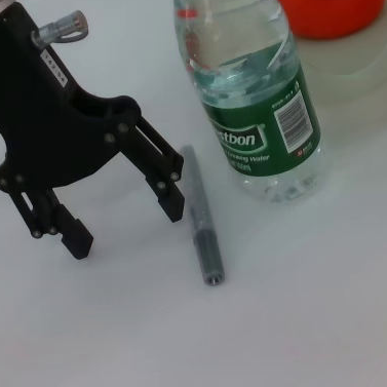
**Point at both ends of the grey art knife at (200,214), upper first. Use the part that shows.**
(185,145) and (215,285)

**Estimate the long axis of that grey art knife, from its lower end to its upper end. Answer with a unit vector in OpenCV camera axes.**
x=-0.14, y=-0.66, z=0.74

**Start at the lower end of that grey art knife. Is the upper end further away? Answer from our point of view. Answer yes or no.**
yes

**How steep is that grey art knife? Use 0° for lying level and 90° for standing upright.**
1 degree

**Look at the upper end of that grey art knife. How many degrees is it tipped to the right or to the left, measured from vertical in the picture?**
to the left by 12 degrees

